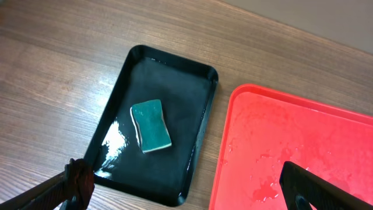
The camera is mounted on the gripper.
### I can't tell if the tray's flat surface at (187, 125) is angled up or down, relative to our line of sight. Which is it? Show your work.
Normal (right, down, forward): x=0.09, y=-0.26, z=-0.96
Result: Up

